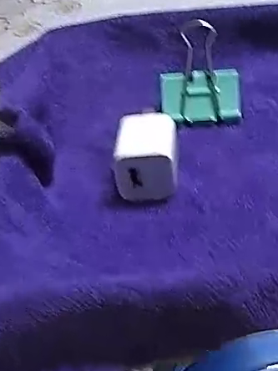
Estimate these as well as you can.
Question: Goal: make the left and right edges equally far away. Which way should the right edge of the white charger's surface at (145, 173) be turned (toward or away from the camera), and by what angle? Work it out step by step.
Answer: Normal (right, down, forward): x=-0.10, y=0.62, z=-0.78
Result: Turn it away from the camera by 6°

